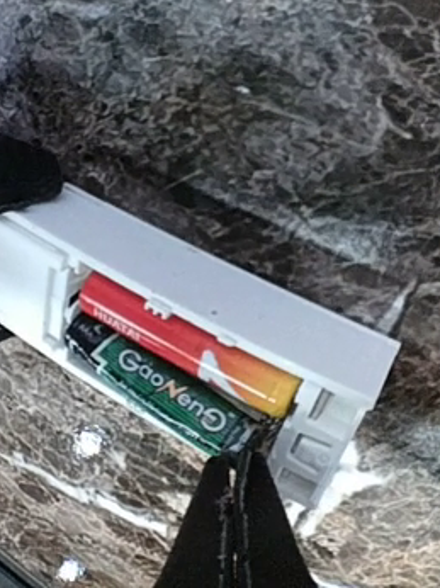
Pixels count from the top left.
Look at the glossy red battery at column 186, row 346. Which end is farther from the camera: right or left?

The left end

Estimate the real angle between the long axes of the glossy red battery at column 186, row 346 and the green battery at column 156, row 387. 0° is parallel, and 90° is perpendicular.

3 degrees

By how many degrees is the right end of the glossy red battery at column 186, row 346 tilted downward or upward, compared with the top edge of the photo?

29 degrees downward

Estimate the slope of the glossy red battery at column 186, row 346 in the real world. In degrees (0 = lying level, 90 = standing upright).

1 degree

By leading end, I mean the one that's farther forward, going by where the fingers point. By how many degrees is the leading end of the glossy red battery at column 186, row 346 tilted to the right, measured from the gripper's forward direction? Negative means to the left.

-62

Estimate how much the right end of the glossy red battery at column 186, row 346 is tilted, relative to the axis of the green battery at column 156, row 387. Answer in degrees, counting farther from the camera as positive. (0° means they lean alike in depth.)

1

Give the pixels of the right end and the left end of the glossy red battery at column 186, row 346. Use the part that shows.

column 292, row 403 and column 82, row 286

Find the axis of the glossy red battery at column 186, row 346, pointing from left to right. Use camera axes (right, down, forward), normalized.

x=0.86, y=0.45, z=-0.26

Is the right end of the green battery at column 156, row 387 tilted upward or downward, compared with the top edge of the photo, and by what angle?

34 degrees downward

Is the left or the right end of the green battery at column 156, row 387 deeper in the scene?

The left end

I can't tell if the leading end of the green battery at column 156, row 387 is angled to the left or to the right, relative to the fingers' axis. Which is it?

To the left

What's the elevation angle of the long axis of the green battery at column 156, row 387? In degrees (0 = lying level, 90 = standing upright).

2 degrees

